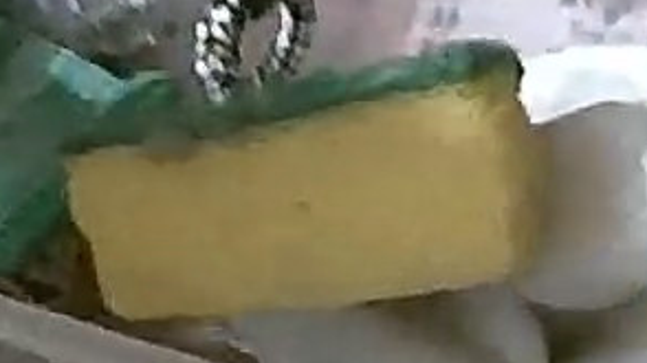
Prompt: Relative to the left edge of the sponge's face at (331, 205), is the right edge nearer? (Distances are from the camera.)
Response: Yep.

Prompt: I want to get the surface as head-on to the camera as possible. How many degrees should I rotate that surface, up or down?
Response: Turn it up by 17°.

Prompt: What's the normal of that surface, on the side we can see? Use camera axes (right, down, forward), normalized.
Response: x=-0.35, y=0.25, z=-0.90

